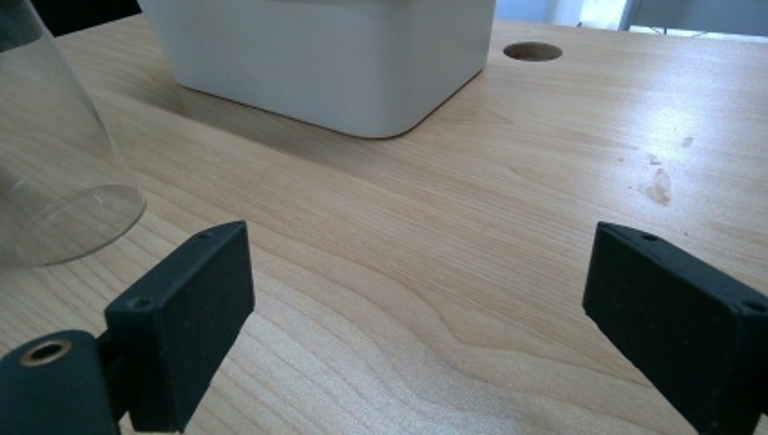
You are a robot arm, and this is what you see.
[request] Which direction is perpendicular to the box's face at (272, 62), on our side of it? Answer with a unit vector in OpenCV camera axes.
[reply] x=-0.54, y=0.62, z=-0.58
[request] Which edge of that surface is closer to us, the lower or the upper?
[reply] Upper
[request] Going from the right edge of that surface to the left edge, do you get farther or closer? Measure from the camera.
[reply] Farther
